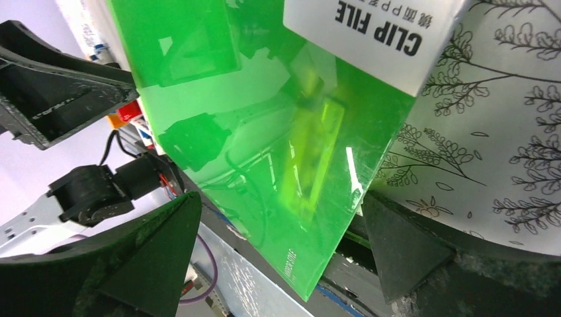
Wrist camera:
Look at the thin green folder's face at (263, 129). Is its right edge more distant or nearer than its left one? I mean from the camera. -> Nearer.
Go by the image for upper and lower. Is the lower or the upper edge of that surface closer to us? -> The upper edge.
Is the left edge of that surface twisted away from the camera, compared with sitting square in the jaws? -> Yes.
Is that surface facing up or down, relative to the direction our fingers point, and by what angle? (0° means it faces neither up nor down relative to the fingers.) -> 10 degrees up.
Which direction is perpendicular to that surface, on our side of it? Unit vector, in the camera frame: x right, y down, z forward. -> (-0.71, 0.46, -0.54)
